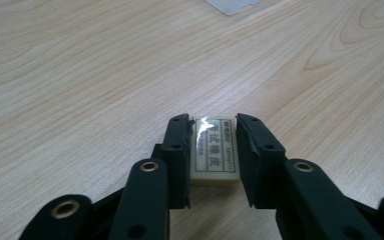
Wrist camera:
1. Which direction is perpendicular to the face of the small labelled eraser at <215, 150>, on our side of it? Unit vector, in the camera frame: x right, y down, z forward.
(0.04, -0.58, -0.81)
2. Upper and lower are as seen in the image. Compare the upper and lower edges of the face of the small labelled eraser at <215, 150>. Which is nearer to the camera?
lower
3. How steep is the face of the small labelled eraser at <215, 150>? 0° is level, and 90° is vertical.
4 degrees
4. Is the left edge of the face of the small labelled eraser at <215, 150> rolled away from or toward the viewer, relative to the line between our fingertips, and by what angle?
2 degrees toward
